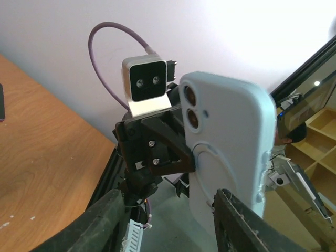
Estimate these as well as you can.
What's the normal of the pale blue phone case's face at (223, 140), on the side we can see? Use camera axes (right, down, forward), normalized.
(-0.87, 0.29, -0.40)
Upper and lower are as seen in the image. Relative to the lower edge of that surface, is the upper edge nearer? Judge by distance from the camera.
Yes
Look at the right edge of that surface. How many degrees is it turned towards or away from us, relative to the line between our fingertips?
Towards us by 60°
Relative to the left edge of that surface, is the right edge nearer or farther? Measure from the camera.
Nearer
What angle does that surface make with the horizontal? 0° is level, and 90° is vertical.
45°
